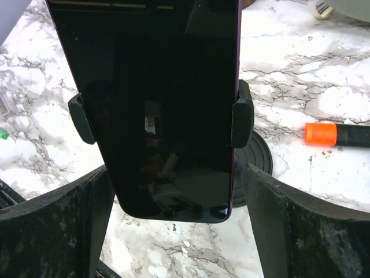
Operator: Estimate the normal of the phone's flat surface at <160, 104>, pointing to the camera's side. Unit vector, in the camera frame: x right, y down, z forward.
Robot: x=-0.13, y=0.58, z=-0.81
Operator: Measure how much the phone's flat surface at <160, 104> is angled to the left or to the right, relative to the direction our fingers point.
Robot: to the left by 7 deg
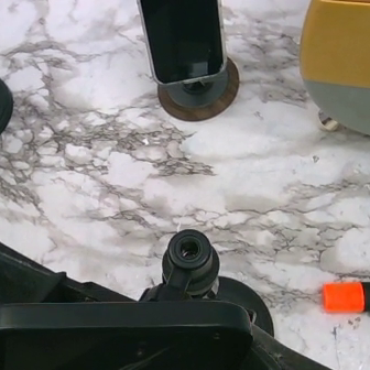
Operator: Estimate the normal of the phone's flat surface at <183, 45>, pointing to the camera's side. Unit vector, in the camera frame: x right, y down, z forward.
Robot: x=-0.05, y=0.53, z=-0.85
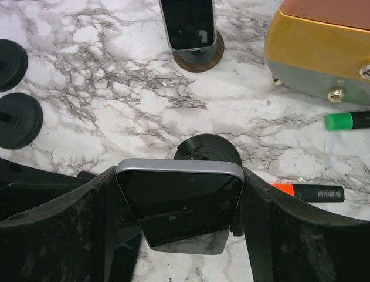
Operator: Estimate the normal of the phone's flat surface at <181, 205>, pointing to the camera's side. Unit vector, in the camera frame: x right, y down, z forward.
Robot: x=-0.02, y=0.70, z=-0.71
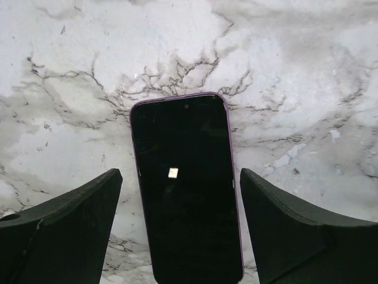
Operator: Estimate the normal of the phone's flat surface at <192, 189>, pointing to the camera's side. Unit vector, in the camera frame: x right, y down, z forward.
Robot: x=-0.09, y=0.13, z=-0.99
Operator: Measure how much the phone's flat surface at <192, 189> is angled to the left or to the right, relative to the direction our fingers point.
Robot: to the left by 7 deg
